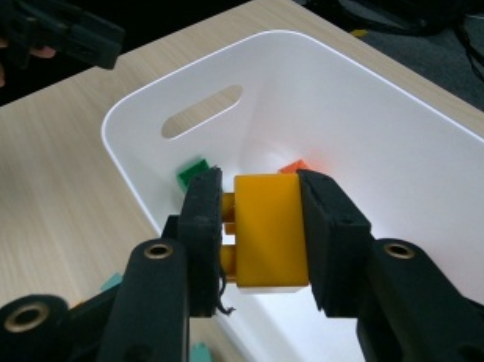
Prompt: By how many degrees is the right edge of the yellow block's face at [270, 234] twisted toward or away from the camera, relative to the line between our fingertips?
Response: 2 degrees toward

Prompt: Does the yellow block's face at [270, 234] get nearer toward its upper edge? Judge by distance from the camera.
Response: no

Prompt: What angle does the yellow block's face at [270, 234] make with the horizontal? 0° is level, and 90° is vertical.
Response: 11 degrees

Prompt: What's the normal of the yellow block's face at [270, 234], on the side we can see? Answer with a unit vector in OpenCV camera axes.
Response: [0.01, -0.39, -0.92]

